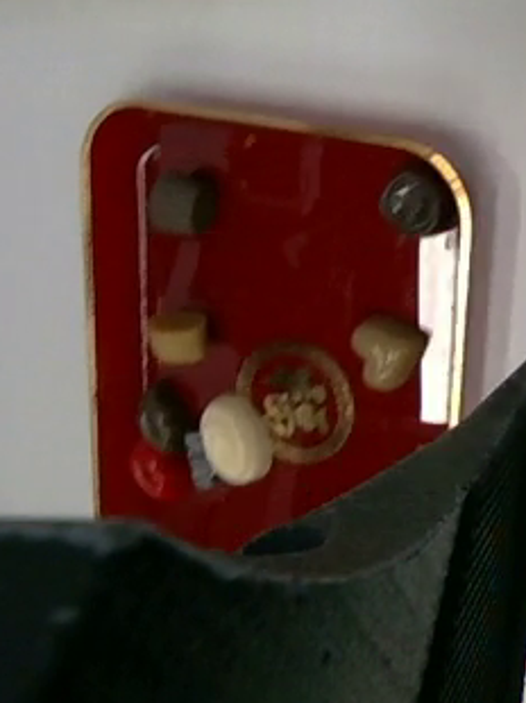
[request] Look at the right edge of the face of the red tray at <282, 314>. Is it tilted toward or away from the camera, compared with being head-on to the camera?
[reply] toward
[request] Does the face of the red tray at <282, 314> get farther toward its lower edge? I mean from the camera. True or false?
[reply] true
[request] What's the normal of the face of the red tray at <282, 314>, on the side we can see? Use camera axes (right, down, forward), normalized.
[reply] [-0.57, 0.30, -0.76]
